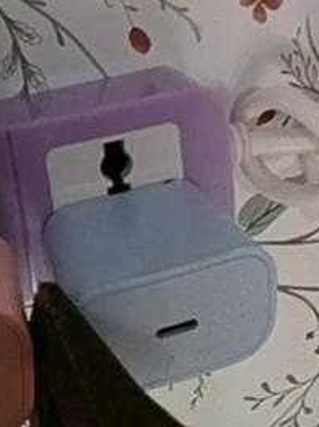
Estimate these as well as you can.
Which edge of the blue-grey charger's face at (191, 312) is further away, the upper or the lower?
the lower edge
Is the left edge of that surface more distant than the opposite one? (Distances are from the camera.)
nope
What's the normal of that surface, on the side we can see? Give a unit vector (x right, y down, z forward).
[0.28, 0.39, -0.87]
